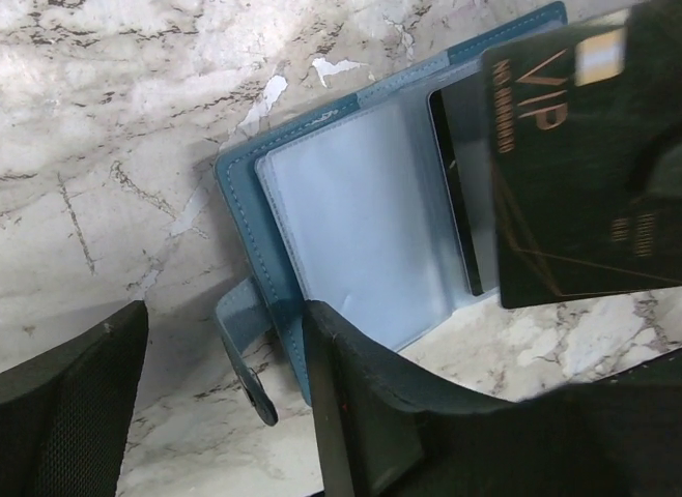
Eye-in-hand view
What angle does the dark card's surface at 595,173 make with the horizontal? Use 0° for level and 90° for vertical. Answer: 39 deg.
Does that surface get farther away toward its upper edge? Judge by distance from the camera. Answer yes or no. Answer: No.
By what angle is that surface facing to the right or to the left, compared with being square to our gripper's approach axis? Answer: 18 deg to the left.
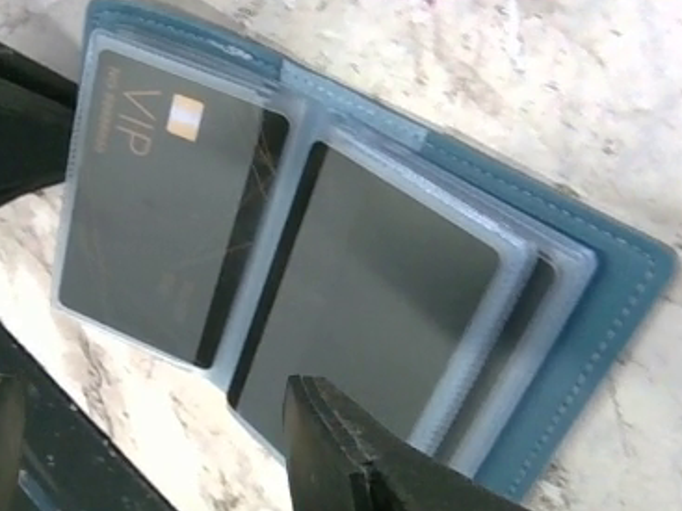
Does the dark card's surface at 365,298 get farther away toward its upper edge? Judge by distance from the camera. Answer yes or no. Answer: No.
